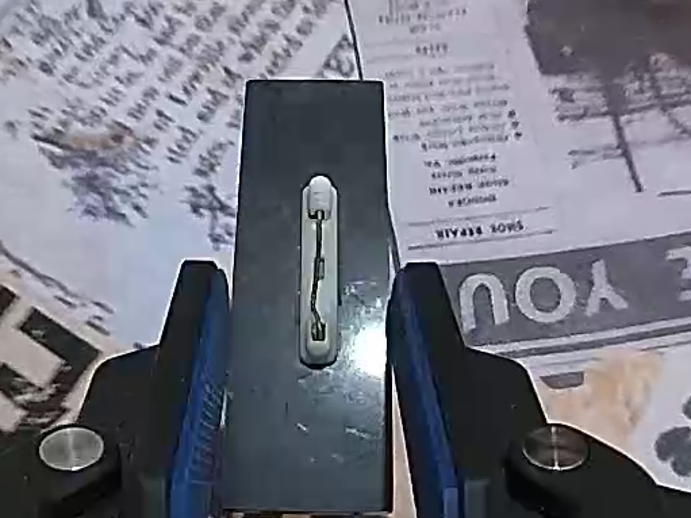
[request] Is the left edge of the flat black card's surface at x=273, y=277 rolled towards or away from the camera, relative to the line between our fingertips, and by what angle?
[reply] towards the camera by 1°
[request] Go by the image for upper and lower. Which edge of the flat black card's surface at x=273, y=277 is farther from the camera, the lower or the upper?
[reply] the upper edge
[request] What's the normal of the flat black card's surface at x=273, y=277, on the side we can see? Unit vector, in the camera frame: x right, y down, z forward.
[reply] x=0.08, y=-0.39, z=-0.92
